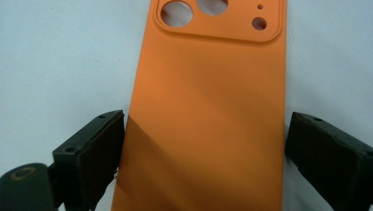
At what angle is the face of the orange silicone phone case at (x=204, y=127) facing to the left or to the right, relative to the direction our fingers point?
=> 2 deg left
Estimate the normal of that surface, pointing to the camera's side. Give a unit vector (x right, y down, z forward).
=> (-0.02, -0.17, -0.98)
